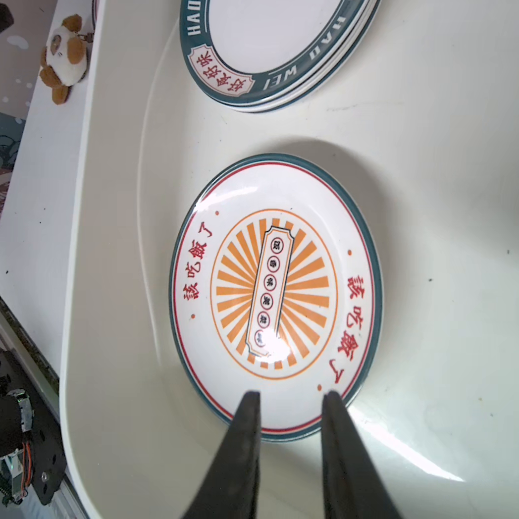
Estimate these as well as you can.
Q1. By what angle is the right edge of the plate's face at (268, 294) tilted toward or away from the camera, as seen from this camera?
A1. 37° toward the camera

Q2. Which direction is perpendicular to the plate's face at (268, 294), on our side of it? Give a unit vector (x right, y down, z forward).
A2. (-0.63, 0.01, -0.78)

